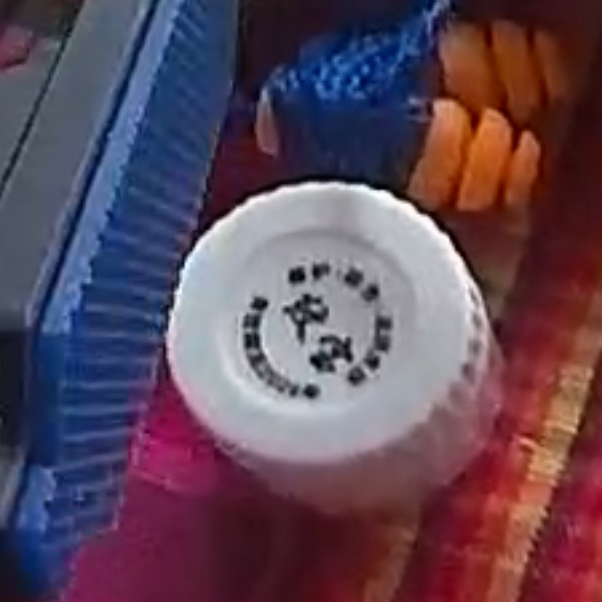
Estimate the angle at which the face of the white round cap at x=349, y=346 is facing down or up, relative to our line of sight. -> Up by 19°
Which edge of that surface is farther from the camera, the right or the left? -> Left
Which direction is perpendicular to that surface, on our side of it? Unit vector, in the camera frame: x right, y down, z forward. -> x=-0.22, y=-0.35, z=-0.91
